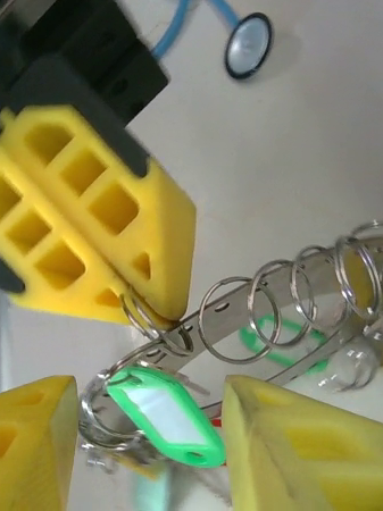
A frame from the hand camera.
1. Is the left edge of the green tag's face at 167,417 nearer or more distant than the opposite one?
more distant
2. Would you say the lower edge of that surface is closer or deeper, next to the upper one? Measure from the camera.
deeper
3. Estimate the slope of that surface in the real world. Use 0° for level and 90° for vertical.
52°
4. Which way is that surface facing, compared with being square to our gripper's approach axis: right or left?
left
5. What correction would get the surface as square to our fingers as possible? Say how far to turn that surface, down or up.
turn it up by 2°
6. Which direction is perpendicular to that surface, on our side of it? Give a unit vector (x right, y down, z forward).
(-0.20, 0.49, -0.85)
